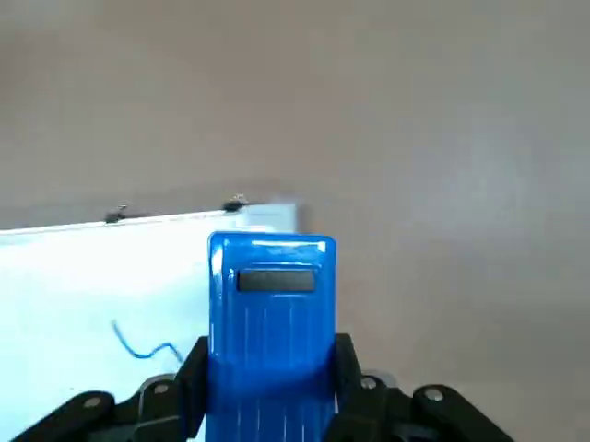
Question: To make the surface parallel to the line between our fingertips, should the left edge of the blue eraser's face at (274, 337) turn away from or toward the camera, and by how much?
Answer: Turn it away from the camera by 5°.

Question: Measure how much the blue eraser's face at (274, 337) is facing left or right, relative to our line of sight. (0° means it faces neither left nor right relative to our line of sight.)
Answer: Right by 1°.

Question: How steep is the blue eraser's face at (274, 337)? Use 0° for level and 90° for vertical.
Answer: 13°.

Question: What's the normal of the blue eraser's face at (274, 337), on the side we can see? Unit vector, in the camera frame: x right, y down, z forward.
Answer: x=0.08, y=-0.04, z=-1.00

